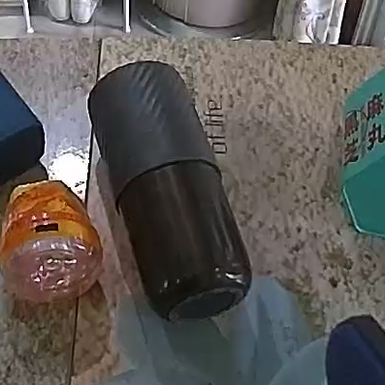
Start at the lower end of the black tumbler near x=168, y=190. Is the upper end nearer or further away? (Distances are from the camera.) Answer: further away
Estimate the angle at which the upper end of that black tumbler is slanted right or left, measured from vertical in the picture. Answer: left by 16 deg
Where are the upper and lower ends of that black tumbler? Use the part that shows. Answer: x=130, y=63 and x=203, y=317
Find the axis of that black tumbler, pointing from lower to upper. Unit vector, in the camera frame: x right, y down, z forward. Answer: [-0.27, -0.86, 0.44]
